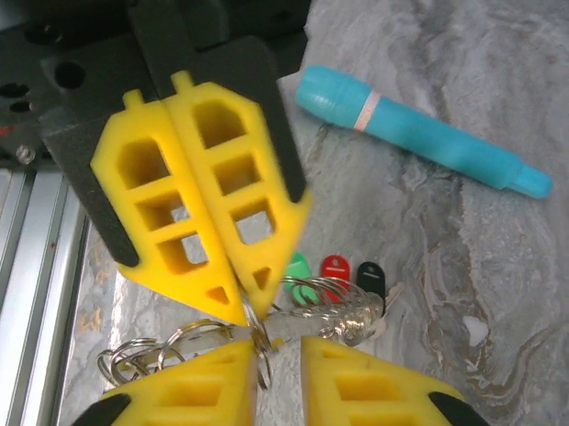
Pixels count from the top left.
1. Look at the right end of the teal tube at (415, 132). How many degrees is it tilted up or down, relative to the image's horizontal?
Down by 24 degrees
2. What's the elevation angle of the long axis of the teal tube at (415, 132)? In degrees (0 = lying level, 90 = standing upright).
3 degrees
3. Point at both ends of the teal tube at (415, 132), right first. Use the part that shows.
(550, 192) and (300, 82)
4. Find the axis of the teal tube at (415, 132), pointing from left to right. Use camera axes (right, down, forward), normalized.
[0.90, 0.42, -0.07]
